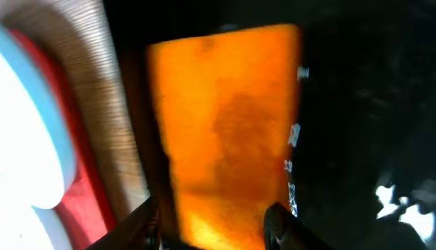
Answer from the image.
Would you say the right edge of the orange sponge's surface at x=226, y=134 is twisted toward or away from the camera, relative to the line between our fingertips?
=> Toward the camera
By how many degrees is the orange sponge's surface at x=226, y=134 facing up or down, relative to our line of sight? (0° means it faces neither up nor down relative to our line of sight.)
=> 17° down
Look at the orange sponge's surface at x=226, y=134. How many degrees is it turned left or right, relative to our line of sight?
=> 14° left
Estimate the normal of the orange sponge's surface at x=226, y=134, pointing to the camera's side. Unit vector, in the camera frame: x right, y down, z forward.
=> [-0.26, 0.25, -0.93]
